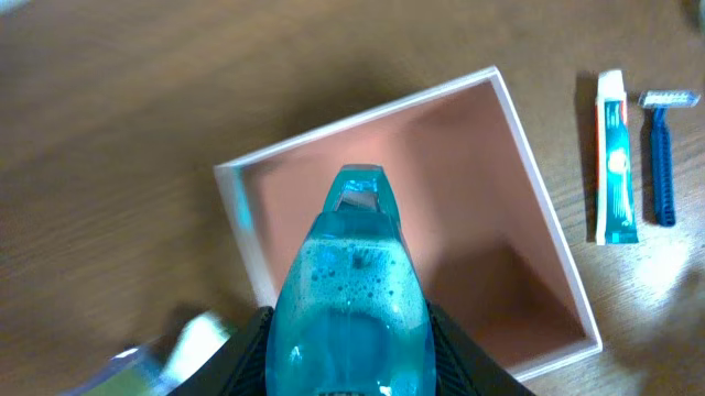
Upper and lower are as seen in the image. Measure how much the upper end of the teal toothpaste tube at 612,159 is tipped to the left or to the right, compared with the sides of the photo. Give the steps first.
Ends: upper 608,71; lower 617,245
Result: 3 degrees left

